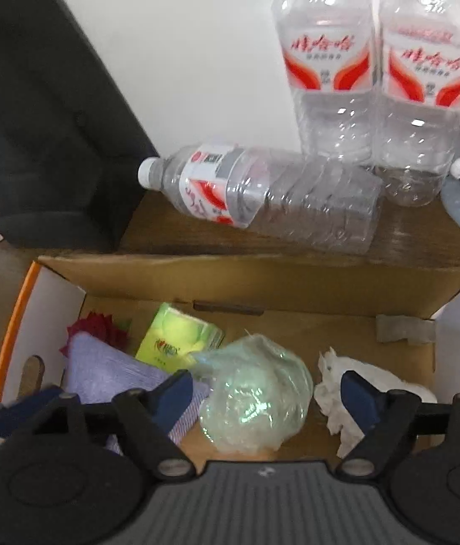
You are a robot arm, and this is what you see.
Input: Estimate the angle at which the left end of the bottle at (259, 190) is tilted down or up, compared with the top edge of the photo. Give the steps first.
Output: Ends: left (139, 168); right (377, 223)
Result: Up by 13 deg.
